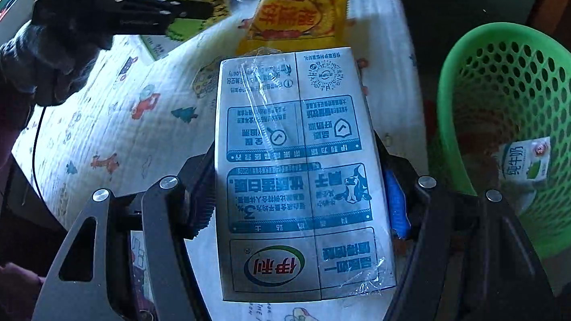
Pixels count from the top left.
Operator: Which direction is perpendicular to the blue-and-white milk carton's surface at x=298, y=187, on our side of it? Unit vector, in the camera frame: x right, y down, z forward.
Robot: (-0.09, -0.26, -0.96)
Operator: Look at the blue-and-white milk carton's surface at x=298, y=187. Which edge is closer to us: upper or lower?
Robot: The lower edge
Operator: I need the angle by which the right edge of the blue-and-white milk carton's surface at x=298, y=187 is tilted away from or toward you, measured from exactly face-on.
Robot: Toward me by 2°
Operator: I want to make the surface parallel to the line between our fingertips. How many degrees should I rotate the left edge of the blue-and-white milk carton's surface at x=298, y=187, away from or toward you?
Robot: Turn it toward me by 3°
